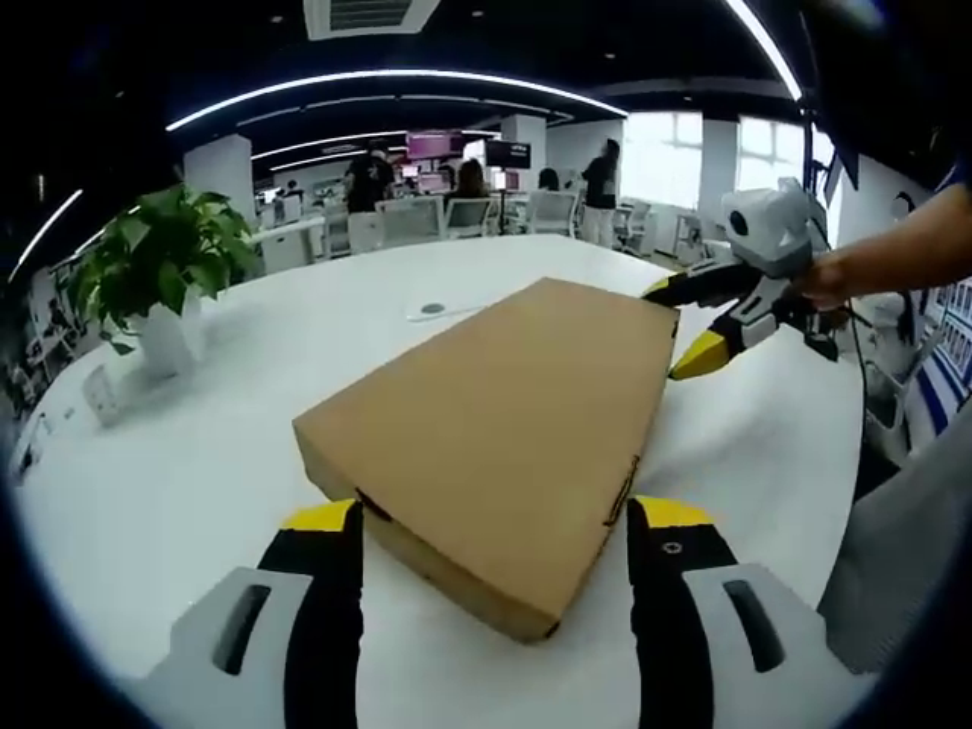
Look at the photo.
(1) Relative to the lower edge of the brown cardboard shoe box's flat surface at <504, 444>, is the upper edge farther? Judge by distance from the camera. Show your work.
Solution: Normal (right, down, forward): [0.00, -0.83, -0.55]
Result: yes
